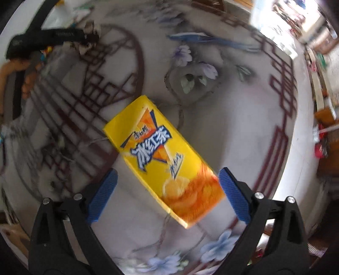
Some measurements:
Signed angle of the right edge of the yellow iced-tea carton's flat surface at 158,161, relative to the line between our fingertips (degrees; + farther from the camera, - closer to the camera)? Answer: 0
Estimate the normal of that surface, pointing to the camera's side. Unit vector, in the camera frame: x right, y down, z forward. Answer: (0.00, -0.13, -0.99)
